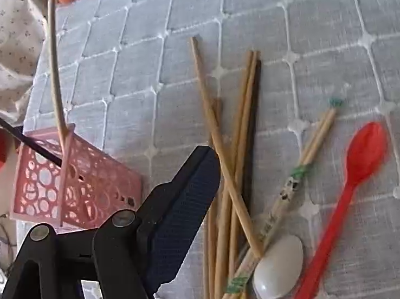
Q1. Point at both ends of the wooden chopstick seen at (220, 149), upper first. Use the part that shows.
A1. (192, 36) and (259, 258)

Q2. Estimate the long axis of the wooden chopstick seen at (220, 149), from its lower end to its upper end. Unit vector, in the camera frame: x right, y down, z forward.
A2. [-0.20, -0.83, 0.53]

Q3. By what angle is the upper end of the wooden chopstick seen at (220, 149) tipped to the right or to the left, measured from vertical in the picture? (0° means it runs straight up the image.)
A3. 17 deg to the left

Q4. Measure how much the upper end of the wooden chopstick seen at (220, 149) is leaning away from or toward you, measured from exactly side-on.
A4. 35 deg away from me

